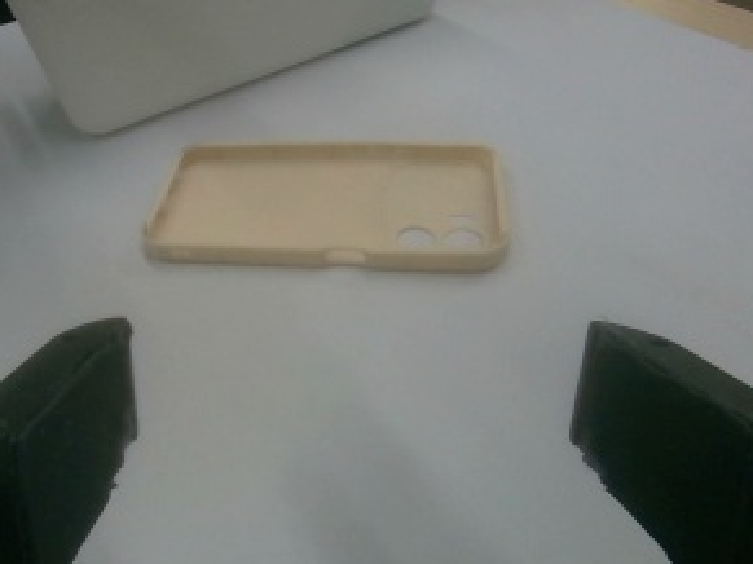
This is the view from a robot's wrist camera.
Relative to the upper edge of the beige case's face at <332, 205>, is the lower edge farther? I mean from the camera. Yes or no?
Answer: No
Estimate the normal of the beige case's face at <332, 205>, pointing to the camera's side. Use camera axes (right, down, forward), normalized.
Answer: x=0.00, y=-0.66, z=-0.75
